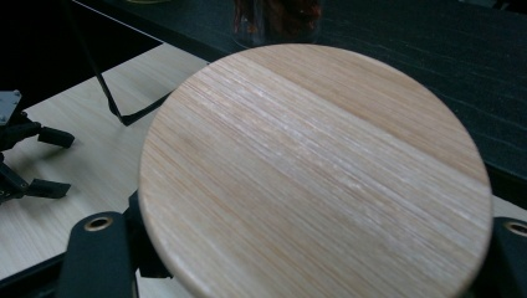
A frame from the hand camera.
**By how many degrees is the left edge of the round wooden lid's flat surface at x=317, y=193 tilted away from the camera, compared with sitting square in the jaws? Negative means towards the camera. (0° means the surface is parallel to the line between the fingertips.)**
1

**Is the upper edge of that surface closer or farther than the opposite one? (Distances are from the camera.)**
Farther

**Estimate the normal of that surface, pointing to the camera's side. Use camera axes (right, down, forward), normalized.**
(-0.01, -0.55, -0.83)

